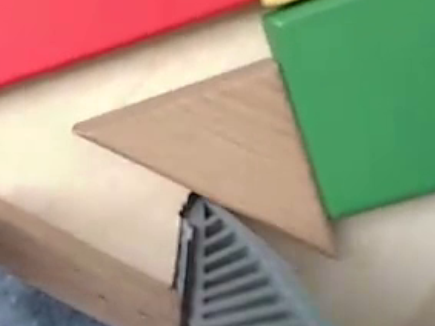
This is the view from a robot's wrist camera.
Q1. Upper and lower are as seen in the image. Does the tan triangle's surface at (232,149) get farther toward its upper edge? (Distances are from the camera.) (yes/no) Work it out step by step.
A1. Normal (right, down, forward): [0.09, 0.31, -0.95]
Result: No

